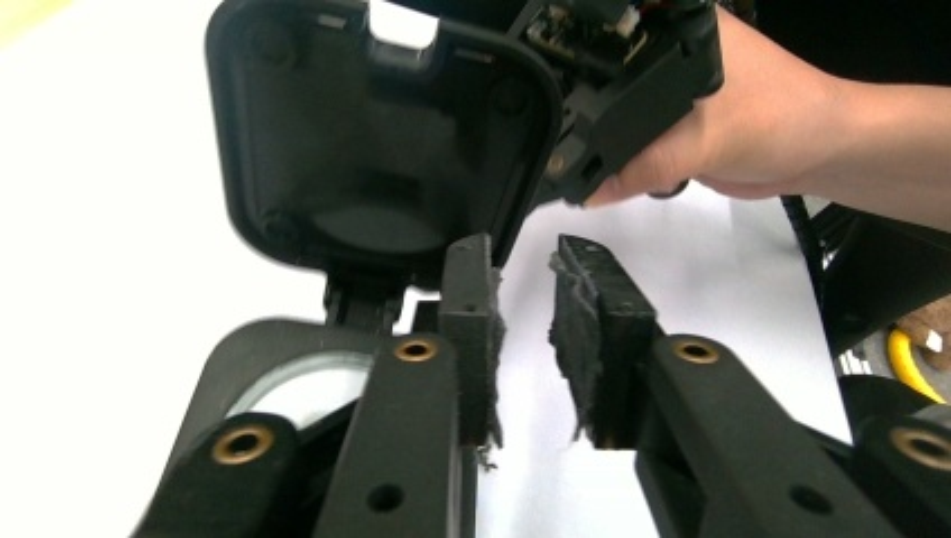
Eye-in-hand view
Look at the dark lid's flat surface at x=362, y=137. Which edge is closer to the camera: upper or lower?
Upper.
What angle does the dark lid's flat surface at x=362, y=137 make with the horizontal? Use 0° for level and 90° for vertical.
77°.
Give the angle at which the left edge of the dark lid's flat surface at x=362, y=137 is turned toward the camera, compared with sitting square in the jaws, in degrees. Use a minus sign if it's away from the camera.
1
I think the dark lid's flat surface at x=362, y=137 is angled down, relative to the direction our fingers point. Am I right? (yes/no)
Yes.
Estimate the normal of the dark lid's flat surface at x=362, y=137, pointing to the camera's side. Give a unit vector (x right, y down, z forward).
x=0.01, y=0.67, z=-0.74
